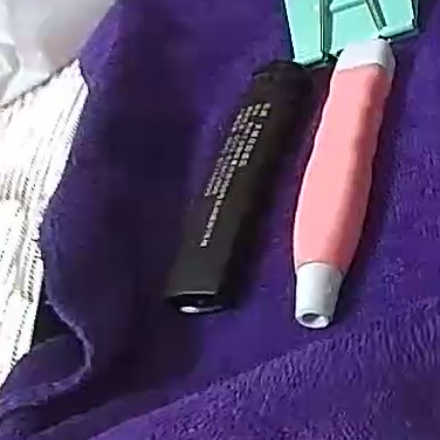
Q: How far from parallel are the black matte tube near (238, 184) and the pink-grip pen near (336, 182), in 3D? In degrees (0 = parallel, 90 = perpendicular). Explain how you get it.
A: Ends: upper (298, 60); lower (189, 314)
Axis, lower to upper (right, down, forward): (0.34, -0.80, 0.50)
Other ends: upper (375, 39); lower (310, 329)
Other axis, lower to upper: (0.23, -0.81, 0.54)
Result: 7°
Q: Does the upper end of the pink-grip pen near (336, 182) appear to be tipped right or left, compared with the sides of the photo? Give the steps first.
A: Ends: upper (375, 39); lower (310, 329)
Result: Right
